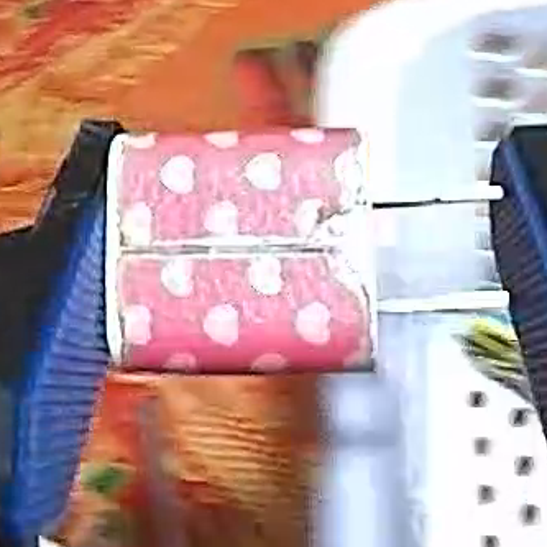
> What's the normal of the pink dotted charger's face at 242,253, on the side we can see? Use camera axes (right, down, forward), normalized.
x=-0.06, y=-0.13, z=-0.99
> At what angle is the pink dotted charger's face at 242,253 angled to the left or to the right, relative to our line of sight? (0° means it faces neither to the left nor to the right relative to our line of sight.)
5 degrees to the left
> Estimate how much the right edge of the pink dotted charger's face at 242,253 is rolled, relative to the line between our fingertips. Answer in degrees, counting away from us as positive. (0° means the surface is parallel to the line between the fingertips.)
-2
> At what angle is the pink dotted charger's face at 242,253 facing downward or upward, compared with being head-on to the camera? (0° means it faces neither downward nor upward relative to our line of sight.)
9 degrees upward
